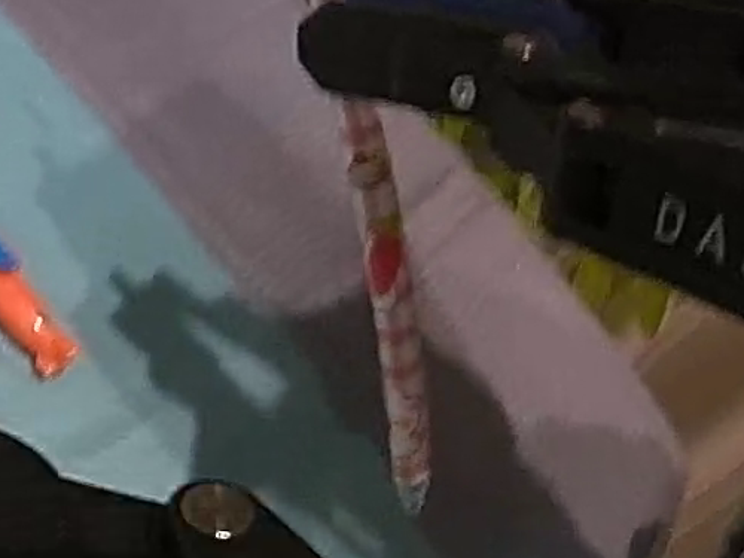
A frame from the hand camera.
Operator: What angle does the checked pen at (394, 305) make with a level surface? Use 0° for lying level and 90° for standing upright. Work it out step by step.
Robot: Ends: lower (412, 513); upper (355, 98)
Axis, upper to lower (right, down, forward): [0.19, 0.88, 0.43]
Up: [0.53, -0.55, -0.65]
Result: 41 degrees
